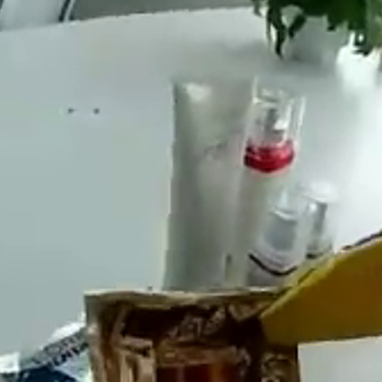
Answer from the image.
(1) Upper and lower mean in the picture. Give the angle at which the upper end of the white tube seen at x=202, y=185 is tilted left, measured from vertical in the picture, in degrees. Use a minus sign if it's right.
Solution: -5
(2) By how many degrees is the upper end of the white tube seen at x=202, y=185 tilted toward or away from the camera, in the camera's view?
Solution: toward by 30°
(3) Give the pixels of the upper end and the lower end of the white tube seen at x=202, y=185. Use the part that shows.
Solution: x=210, y=78 and x=192, y=292
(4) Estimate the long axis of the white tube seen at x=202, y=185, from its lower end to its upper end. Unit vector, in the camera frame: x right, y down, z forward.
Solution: x=0.07, y=-0.87, z=-0.49
